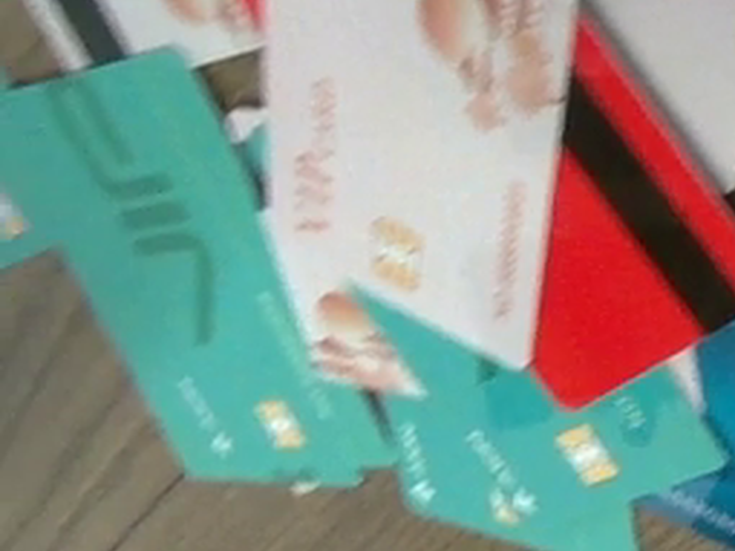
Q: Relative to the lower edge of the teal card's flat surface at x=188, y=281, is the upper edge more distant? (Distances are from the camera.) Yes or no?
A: No.
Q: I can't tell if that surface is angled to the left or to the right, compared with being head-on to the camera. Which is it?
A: To the left.
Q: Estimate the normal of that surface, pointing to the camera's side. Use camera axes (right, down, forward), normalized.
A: (-0.67, 0.45, -0.59)
